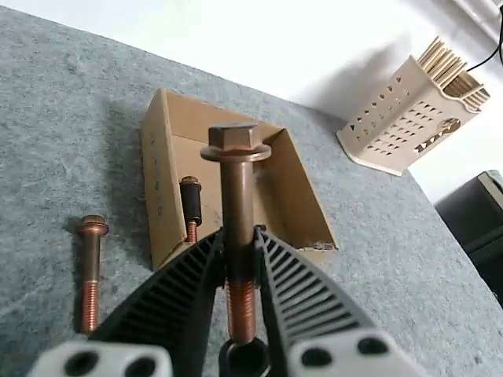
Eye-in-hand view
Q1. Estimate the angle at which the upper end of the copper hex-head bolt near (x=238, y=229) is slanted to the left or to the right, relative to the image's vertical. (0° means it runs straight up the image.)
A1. 2 degrees to the left.

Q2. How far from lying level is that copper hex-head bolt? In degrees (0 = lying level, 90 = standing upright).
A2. 49 degrees.

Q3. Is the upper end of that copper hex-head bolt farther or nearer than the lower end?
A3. Nearer.

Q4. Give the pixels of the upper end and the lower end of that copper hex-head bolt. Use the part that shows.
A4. (x=235, y=123) and (x=242, y=343)

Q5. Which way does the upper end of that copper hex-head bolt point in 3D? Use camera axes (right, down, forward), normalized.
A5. x=-0.02, y=-0.95, z=-0.30

